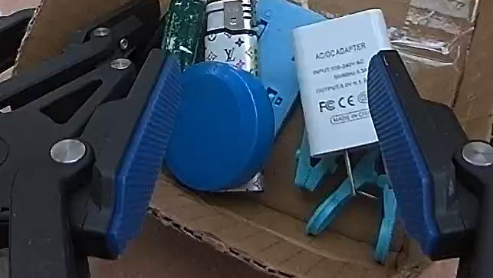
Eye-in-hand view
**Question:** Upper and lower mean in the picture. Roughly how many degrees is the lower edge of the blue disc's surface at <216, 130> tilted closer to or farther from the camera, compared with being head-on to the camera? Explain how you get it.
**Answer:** Normal (right, down, forward): x=-0.38, y=-0.01, z=-0.93
Result: Closer by 2 degrees.

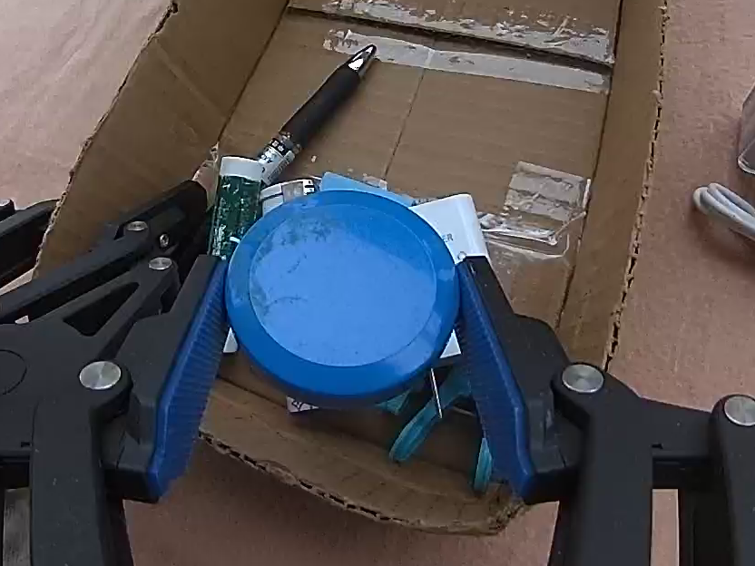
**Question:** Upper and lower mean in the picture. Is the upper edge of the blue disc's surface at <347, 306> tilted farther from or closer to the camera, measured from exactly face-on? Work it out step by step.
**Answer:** Normal (right, down, forward): x=0.05, y=-0.38, z=-0.92
Result: Farther.

